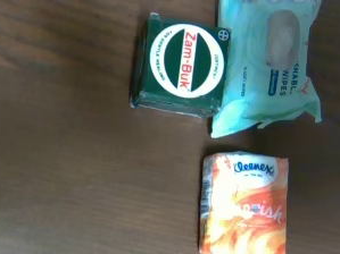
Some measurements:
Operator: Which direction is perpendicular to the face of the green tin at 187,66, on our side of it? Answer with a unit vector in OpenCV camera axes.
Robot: x=0.37, y=-0.25, z=-0.90
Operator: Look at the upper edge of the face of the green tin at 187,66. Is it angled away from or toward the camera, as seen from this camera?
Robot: Away
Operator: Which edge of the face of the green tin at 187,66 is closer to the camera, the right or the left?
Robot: The left edge
